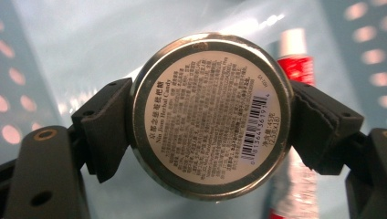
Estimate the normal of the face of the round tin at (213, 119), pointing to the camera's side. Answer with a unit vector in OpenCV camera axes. [0.01, 0.14, -0.99]
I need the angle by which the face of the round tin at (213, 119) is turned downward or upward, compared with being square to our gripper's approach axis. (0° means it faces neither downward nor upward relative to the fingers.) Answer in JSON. {"direction": "up", "degrees": 9}
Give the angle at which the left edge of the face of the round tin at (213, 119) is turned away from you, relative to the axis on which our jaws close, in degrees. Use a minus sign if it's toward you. 0
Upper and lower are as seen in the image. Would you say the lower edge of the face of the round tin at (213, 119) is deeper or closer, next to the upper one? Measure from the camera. Deeper.
